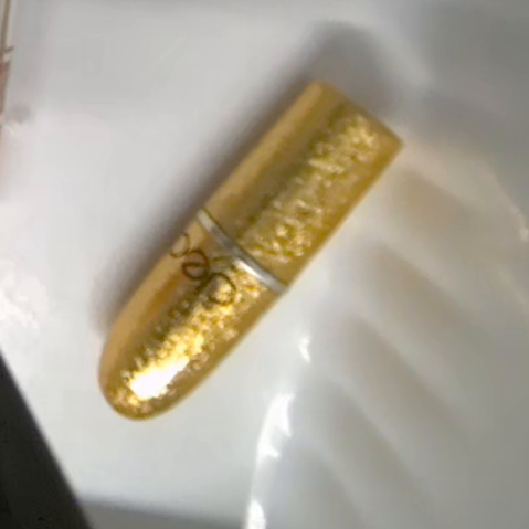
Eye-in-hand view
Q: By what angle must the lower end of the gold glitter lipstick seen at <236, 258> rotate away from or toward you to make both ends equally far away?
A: Turn it 11 degrees toward me
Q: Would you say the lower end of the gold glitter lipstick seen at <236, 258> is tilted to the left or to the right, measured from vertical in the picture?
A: To the left
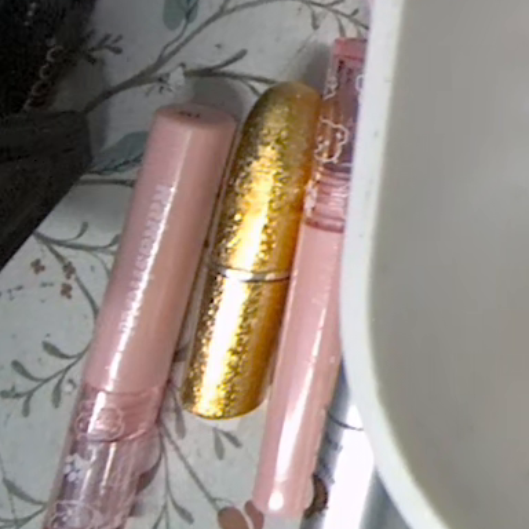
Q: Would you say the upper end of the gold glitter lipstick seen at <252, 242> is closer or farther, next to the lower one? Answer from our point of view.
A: Closer
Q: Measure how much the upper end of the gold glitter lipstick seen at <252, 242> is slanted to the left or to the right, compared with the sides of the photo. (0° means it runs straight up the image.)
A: 13 degrees to the right
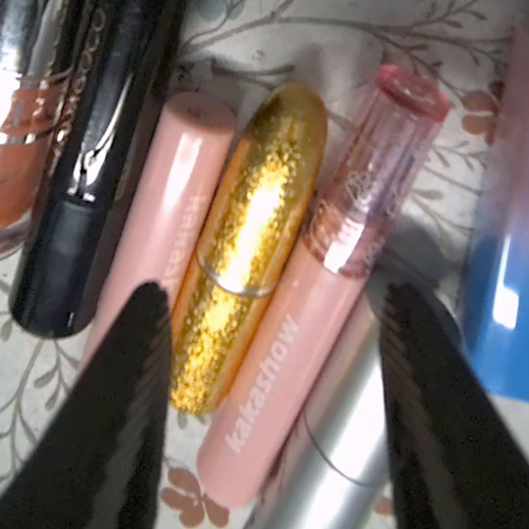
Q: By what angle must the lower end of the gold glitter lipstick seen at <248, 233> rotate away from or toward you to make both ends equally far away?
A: Turn it 34 degrees toward me
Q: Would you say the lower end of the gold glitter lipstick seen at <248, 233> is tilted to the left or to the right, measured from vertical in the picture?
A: To the left
